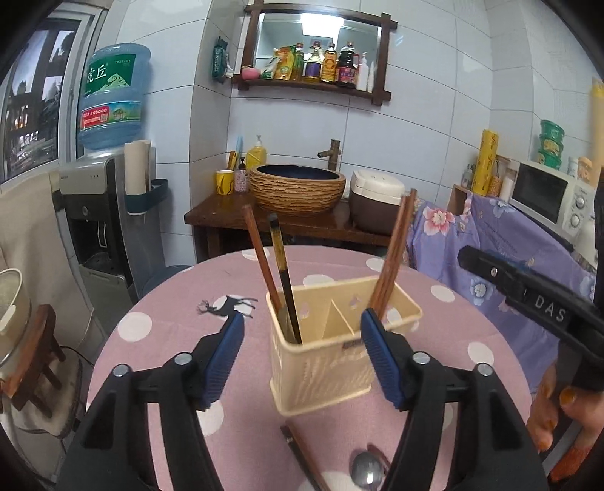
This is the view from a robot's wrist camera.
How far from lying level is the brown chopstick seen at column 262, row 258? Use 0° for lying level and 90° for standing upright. 67 degrees
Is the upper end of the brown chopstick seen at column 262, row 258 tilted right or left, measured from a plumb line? Left
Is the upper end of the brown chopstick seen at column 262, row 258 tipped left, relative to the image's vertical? Yes
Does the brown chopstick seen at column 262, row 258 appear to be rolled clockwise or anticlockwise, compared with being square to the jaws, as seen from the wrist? Anticlockwise
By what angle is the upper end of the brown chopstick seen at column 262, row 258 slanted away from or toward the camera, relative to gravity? Away from the camera by 14 degrees
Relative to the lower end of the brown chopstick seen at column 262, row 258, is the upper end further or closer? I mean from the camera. Closer
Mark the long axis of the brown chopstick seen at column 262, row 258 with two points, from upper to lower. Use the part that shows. column 245, row 204 and column 279, row 312
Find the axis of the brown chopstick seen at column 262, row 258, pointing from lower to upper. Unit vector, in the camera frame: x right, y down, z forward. (-0.24, -0.93, -0.27)
